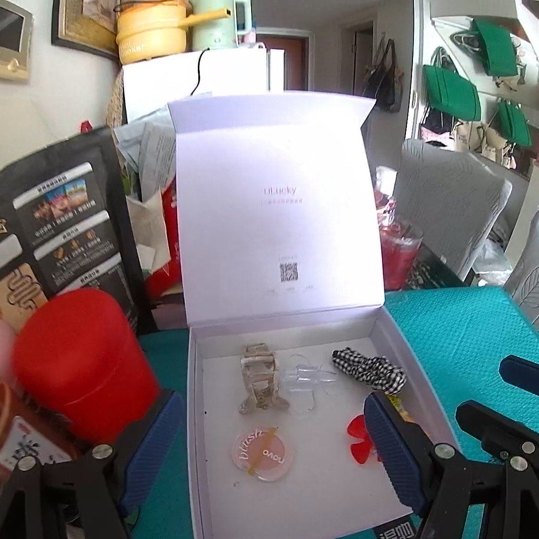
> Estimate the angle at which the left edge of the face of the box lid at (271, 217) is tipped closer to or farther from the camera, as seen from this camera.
7° closer to the camera
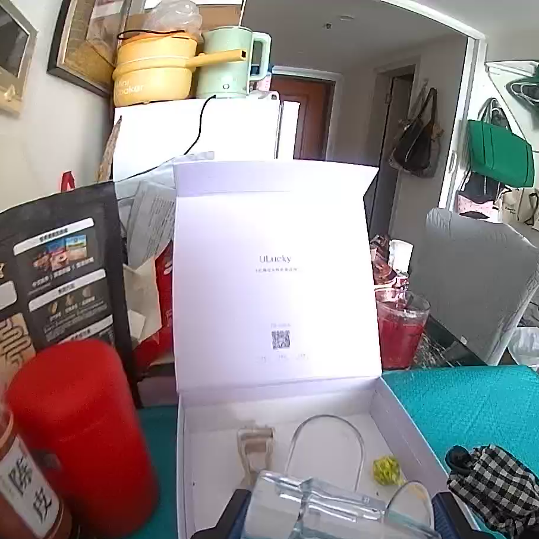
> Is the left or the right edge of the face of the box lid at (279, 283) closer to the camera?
The left edge
